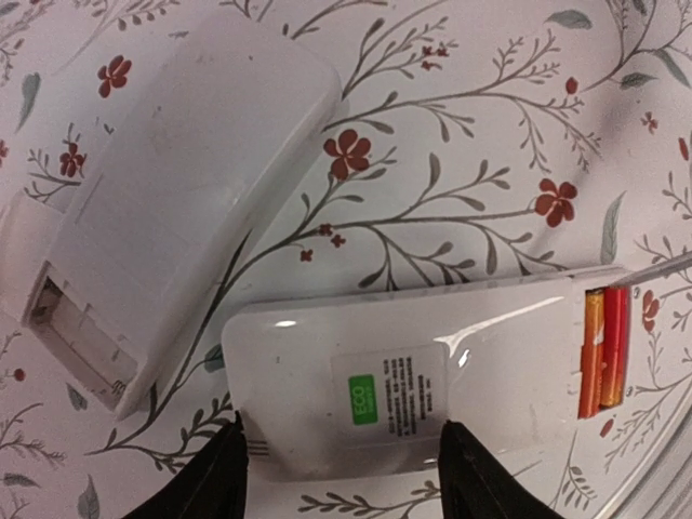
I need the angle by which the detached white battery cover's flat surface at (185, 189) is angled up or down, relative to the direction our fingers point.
25° up.
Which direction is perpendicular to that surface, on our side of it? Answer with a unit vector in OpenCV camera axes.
(0.04, 0.02, -1.00)
